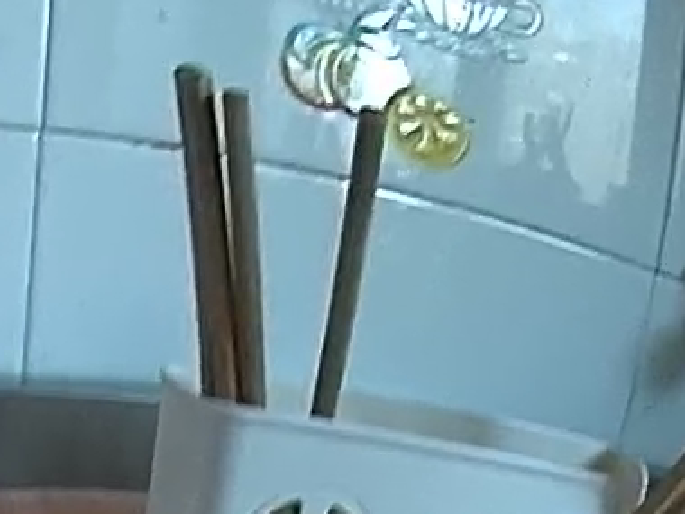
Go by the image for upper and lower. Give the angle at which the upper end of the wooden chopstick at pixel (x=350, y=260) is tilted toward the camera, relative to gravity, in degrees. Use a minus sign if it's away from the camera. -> 19
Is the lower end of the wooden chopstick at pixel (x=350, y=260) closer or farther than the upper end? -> farther
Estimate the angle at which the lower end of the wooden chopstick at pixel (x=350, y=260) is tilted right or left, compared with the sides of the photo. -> left by 9 deg
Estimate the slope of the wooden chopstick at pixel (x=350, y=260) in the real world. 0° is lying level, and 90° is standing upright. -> 71 deg
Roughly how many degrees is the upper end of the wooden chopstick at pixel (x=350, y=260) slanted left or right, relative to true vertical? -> 0 deg
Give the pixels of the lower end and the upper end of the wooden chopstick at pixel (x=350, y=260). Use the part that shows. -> (x=322, y=419) and (x=373, y=103)
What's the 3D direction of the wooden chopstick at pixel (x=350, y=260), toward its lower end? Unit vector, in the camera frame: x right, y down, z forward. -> (-0.18, 0.91, 0.36)
